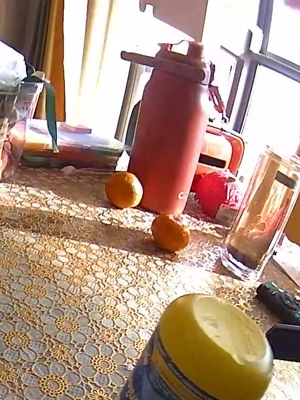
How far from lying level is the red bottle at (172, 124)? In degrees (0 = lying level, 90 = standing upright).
85 deg
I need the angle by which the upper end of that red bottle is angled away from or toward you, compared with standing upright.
1 deg away from me
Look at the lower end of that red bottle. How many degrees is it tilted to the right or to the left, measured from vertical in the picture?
9 deg to the left
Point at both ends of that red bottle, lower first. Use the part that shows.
(154, 211) and (182, 38)
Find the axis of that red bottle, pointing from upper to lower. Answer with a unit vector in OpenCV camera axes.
[-0.25, 0.93, 0.28]
